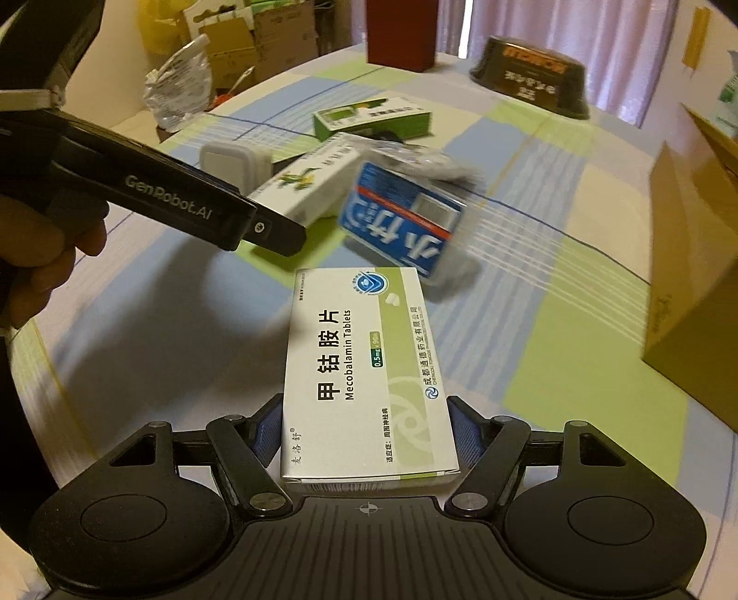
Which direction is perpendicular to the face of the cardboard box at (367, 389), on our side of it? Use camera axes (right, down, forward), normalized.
[0.02, -0.61, -0.79]

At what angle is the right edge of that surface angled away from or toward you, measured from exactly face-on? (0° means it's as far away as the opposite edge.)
away by 1 deg

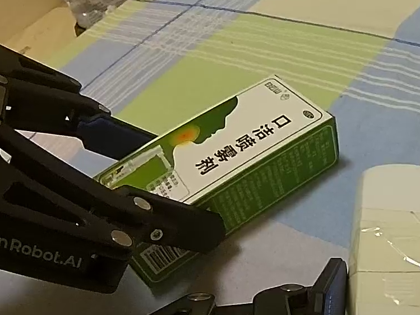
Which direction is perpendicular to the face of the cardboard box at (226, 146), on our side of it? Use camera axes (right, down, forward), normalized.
[-0.28, -0.70, -0.66]

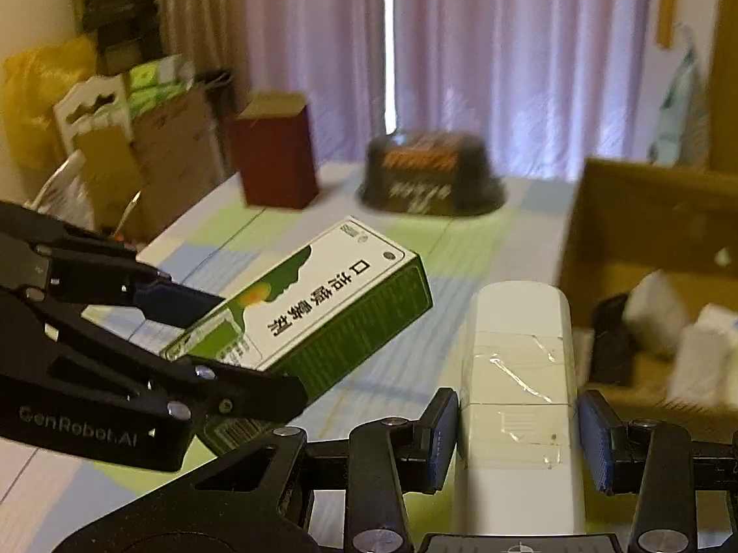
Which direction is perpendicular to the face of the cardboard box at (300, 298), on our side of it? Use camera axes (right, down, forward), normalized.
[-0.28, -0.73, -0.63]

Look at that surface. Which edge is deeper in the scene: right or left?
left

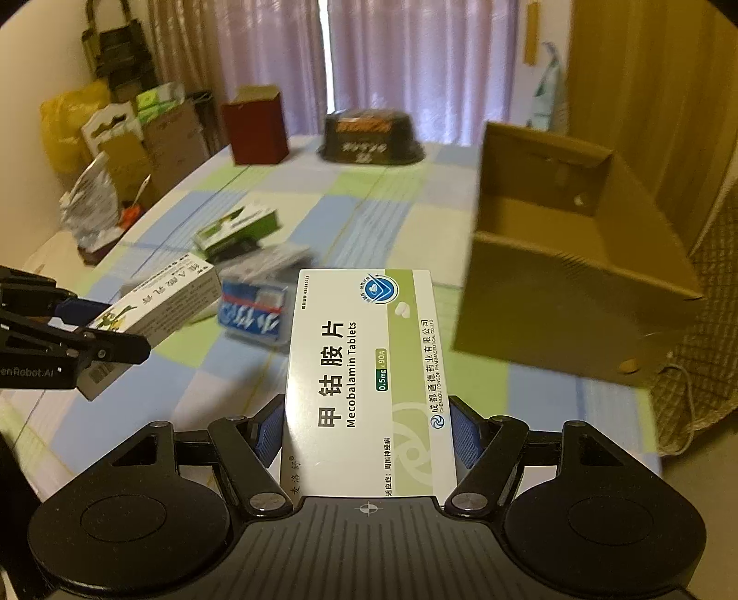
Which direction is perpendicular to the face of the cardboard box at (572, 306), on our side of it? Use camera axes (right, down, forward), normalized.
[-0.32, 0.68, -0.66]

